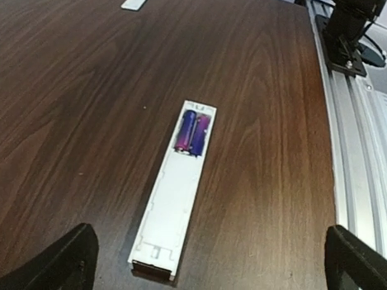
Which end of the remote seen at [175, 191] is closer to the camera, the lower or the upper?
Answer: lower
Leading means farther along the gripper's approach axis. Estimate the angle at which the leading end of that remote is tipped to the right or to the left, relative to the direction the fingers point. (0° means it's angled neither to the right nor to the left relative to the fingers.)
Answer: 10° right
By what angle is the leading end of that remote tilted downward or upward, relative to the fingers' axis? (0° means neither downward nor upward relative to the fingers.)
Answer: 16° up
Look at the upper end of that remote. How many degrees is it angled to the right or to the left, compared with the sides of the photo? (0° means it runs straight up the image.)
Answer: 16° right
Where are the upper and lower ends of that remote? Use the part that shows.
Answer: [201, 103] and [150, 279]
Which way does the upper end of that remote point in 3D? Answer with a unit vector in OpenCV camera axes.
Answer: [0.21, -0.75, 0.63]
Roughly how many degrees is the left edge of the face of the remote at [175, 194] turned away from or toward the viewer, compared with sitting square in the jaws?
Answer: 10° toward
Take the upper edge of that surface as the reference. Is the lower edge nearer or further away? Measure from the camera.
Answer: nearer
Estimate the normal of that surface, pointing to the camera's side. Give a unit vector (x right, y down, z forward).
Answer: [0.14, -0.62, -0.78]
